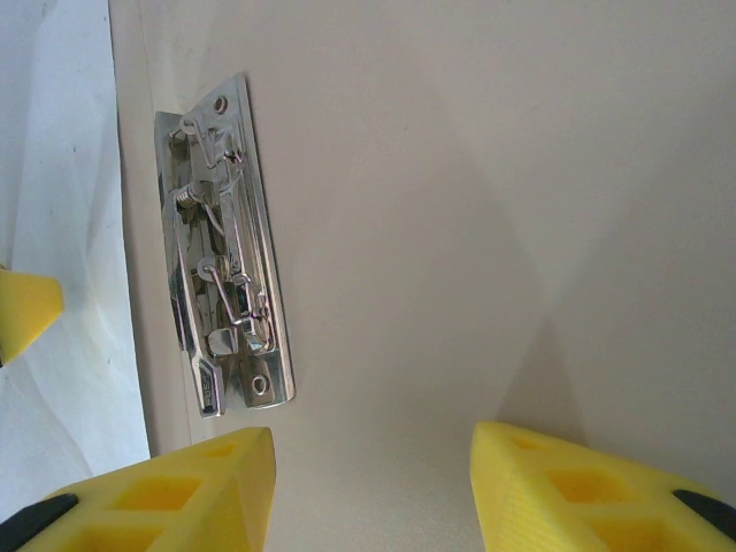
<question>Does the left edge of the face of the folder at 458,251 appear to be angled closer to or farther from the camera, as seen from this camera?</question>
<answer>Farther</answer>
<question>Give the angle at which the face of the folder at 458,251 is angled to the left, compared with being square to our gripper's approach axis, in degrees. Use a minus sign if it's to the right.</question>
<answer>37</answer>
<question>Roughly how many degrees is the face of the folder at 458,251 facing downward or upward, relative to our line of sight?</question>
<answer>Up by 5 degrees</answer>
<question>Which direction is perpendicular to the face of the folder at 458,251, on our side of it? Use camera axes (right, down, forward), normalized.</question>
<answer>x=-0.56, y=-0.03, z=-0.83</answer>
